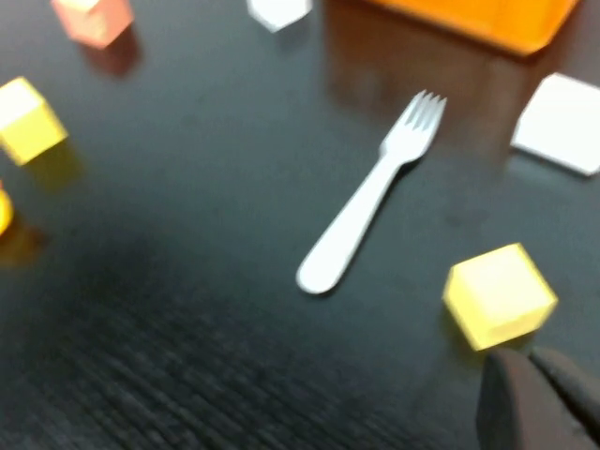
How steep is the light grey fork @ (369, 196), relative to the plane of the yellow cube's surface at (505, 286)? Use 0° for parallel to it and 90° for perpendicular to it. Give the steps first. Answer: Ends: lower (305, 291); upper (438, 94)
Axis, upper to lower (right, down, forward): [-0.52, 0.71, -0.47]
Other normal: [-0.08, -0.51, -0.85]
Result: 4 degrees
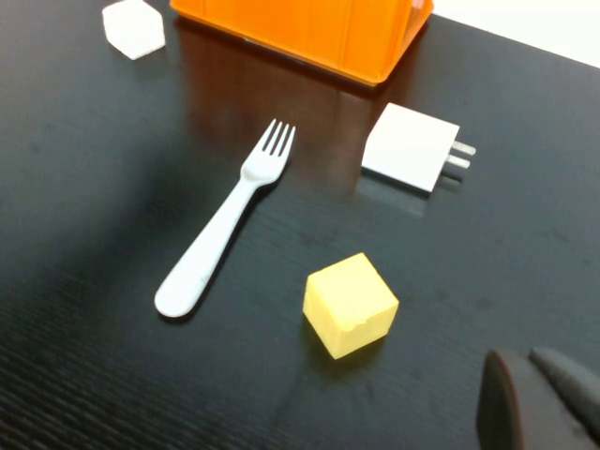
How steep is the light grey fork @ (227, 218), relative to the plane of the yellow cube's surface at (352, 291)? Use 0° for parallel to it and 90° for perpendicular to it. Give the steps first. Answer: Ends: upper (291, 124); lower (162, 314)
Axis, lower to upper (right, down, forward): [0.38, -0.68, 0.62]
Other normal: [0.07, -0.59, -0.80]
Result: 4 degrees
